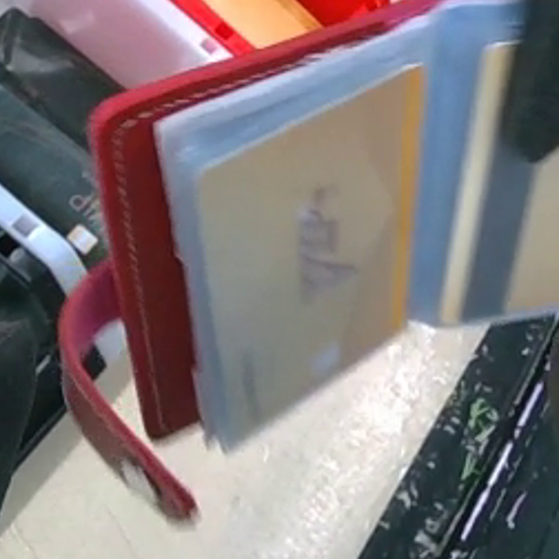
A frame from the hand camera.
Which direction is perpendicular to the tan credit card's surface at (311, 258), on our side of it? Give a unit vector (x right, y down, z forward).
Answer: x=0.60, y=0.54, z=-0.59
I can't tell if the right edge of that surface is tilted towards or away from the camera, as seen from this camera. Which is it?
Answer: Away from the camera
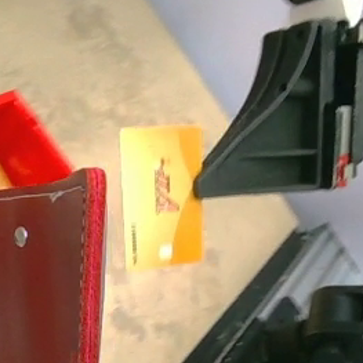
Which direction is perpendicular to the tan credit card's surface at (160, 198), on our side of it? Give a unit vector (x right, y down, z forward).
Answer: x=0.43, y=0.02, z=-0.90
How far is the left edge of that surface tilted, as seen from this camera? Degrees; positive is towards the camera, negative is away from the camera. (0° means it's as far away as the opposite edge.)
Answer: 23
